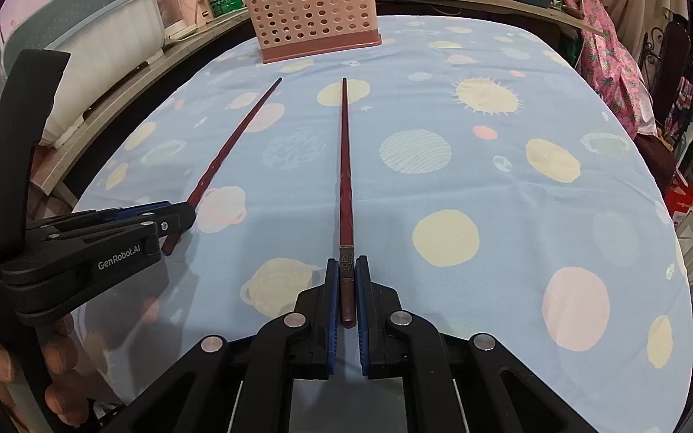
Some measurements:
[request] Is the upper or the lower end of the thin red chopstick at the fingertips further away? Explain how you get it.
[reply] Ends: lower x=347, y=327; upper x=344, y=78
Axis, upper to lower (right, down, forward): [0.01, 0.77, -0.63]
Result: Upper.
